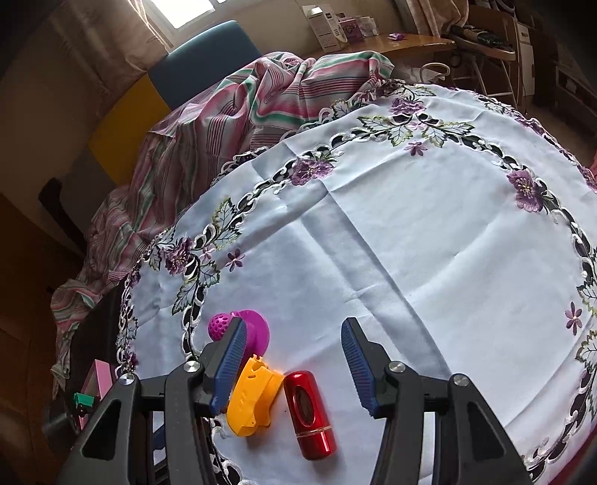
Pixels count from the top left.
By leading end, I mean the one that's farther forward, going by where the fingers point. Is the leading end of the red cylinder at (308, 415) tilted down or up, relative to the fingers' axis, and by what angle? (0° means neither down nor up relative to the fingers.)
up by 34 degrees

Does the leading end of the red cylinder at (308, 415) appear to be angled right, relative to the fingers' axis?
no

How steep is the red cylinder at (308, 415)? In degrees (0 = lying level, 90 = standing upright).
4 degrees

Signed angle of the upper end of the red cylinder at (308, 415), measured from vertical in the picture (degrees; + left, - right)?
17

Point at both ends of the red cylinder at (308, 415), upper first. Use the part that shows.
(295, 371) and (322, 458)

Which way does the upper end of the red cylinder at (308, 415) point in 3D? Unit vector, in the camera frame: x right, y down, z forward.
[-0.27, -0.67, 0.69]

